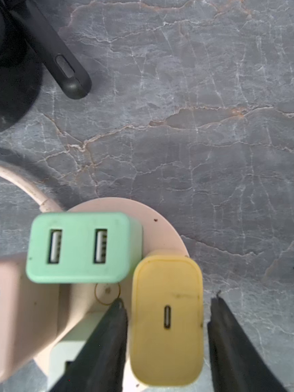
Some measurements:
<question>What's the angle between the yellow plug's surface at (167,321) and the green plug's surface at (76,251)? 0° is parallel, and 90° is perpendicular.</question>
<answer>2°</answer>
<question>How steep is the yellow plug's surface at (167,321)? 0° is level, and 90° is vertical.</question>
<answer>2°</answer>
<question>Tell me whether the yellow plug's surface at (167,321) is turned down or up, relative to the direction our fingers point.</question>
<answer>up</answer>
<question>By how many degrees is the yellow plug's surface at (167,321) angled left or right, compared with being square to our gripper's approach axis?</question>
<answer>1° left</answer>
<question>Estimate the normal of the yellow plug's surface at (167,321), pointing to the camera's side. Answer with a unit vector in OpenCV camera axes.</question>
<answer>x=-0.10, y=-0.19, z=-0.98</answer>
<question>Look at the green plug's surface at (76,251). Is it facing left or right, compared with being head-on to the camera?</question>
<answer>left</answer>
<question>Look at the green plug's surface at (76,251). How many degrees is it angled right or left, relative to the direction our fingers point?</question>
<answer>0°</answer>
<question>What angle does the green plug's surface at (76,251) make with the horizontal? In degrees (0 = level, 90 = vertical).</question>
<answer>1°</answer>
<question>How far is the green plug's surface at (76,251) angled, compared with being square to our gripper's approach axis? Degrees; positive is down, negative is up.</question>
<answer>-39</answer>
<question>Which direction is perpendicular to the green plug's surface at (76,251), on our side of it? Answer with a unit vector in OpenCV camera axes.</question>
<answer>x=-0.08, y=-0.16, z=-0.98</answer>
